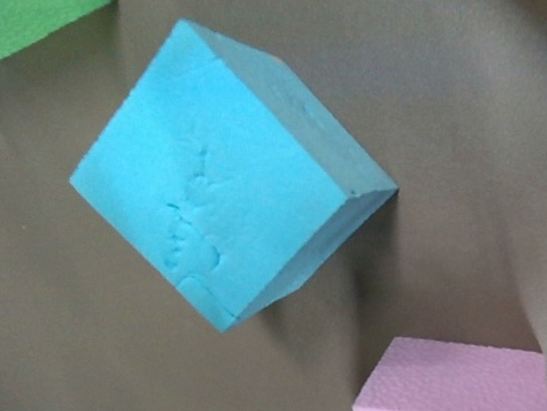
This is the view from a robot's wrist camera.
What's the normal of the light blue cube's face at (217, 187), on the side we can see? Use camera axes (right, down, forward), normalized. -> [-0.42, 0.11, -0.90]
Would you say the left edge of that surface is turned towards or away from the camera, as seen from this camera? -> away
